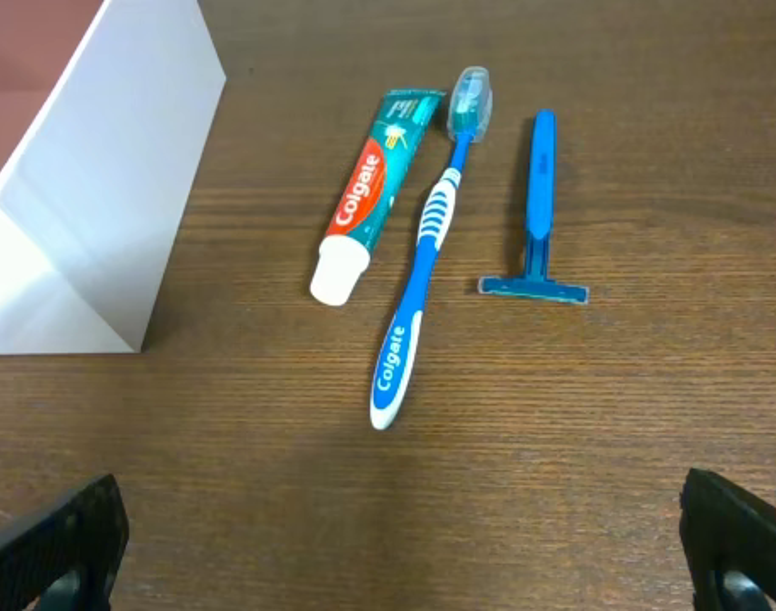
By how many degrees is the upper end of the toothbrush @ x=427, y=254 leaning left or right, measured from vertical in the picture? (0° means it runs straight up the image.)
17° right

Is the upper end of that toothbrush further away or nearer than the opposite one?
further away

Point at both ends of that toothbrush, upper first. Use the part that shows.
x=485, y=68 and x=373, y=427

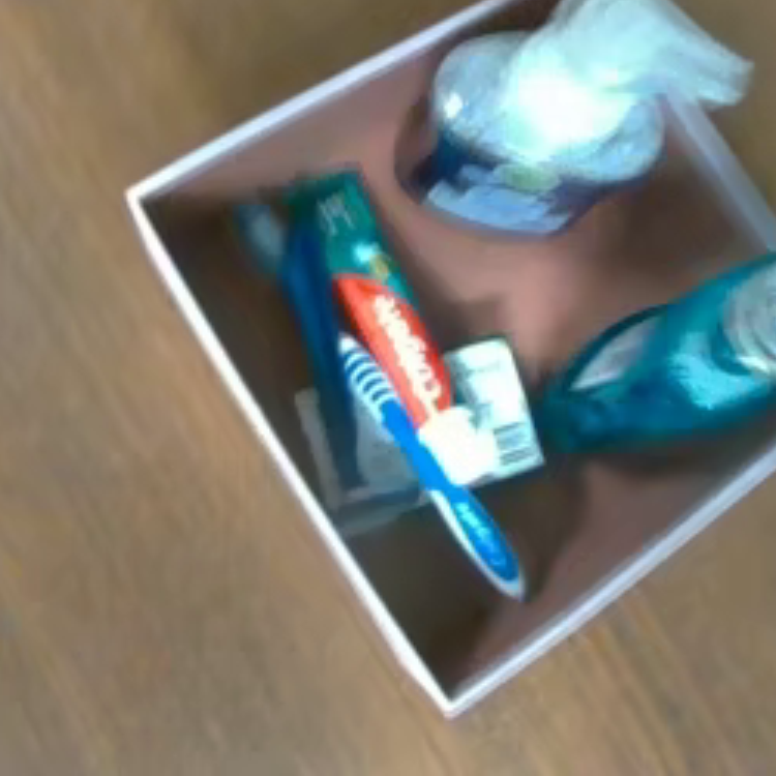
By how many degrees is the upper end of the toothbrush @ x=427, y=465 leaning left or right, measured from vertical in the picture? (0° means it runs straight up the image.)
36° left

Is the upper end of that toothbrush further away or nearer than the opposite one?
further away

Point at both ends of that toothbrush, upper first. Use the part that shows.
x=336, y=339 and x=522, y=597

